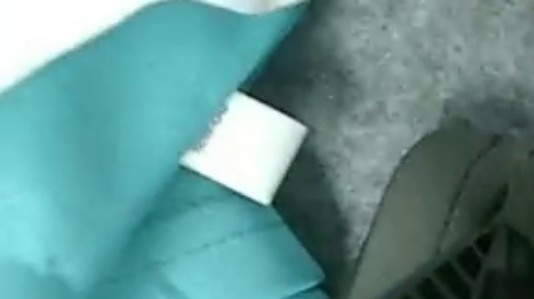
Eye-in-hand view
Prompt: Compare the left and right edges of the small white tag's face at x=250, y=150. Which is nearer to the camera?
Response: left

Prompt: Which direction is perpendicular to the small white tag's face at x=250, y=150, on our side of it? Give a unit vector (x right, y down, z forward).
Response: [0.23, -0.01, -0.97]

